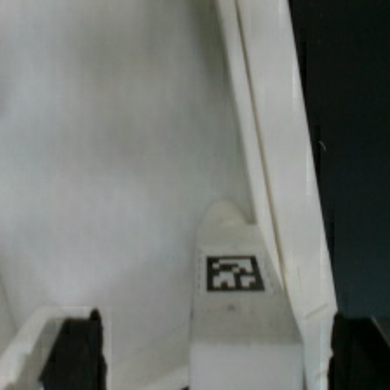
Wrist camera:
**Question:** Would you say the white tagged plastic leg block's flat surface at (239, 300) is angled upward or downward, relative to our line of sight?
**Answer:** Up.

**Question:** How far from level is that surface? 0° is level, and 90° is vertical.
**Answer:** 89°.

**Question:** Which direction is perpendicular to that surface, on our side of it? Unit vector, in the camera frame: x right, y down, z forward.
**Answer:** [-0.03, -0.98, -0.20]

